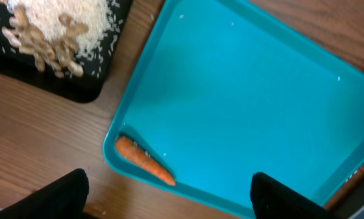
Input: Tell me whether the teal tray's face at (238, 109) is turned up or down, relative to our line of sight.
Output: down
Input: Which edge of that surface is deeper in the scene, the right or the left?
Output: the right edge
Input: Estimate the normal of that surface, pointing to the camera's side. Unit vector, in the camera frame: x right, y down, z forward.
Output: [0.11, 0.34, -0.93]
